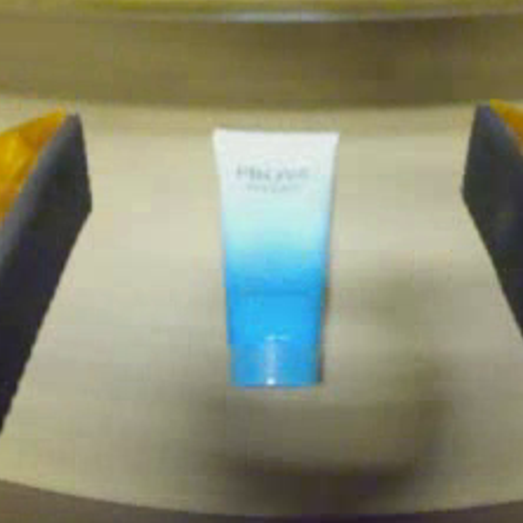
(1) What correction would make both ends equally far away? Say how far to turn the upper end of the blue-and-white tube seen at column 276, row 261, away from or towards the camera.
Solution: turn it 1 degree away from the camera
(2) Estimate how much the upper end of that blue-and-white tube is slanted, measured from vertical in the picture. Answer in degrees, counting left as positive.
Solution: -1
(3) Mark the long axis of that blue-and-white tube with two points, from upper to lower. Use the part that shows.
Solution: column 279, row 128 and column 273, row 390
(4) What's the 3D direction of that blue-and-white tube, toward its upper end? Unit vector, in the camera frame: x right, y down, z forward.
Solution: [0.02, -1.00, -0.02]
